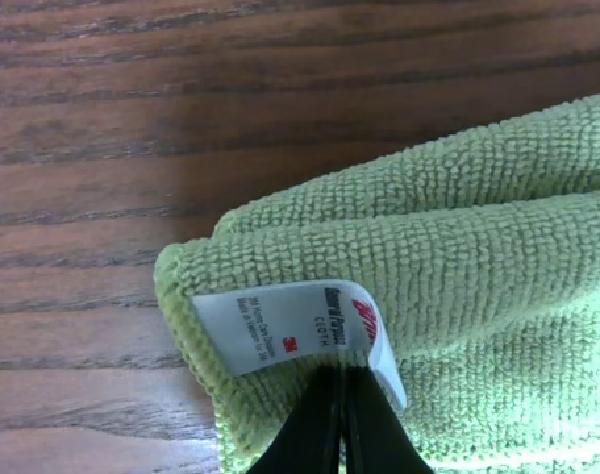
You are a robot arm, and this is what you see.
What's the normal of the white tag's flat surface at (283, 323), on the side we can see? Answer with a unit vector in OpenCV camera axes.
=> [-0.02, 0.50, -0.86]
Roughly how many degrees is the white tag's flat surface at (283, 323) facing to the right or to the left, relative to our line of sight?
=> 3° to the left
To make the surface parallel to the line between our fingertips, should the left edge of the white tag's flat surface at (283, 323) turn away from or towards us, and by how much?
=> Turn it 4° away from us
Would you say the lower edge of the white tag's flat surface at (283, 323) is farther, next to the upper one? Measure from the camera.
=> Yes
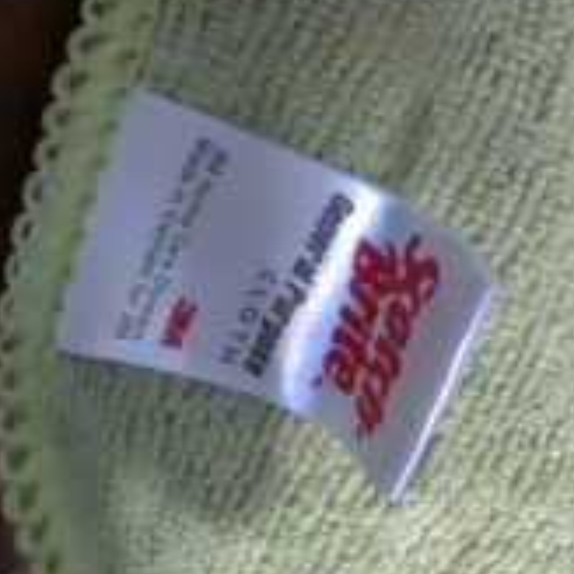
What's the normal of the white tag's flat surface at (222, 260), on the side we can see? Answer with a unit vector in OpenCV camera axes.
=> [0.41, 0.35, -0.84]
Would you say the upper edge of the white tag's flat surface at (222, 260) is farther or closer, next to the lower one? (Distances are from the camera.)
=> Closer
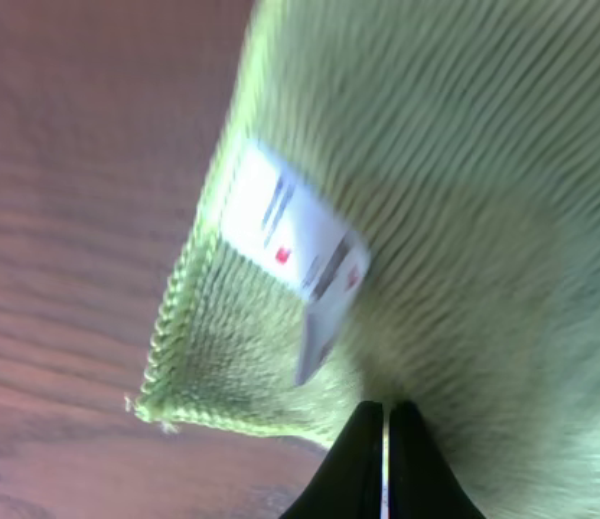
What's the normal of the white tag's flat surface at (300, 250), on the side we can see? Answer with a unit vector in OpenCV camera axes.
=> [-0.37, 0.35, -0.86]
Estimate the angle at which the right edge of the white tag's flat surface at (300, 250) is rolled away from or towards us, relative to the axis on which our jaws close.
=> 13° towards us
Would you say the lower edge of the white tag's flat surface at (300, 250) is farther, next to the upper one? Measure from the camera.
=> Yes
